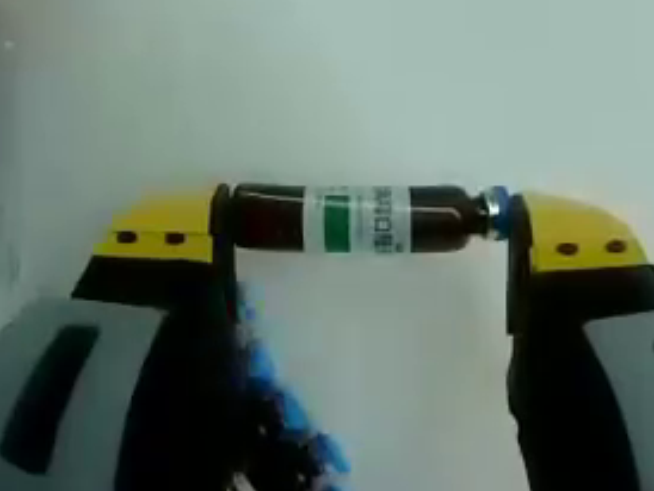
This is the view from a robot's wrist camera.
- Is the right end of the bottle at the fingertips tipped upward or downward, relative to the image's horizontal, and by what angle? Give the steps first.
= Ends: right column 508, row 215; left column 221, row 213
Result: 0°
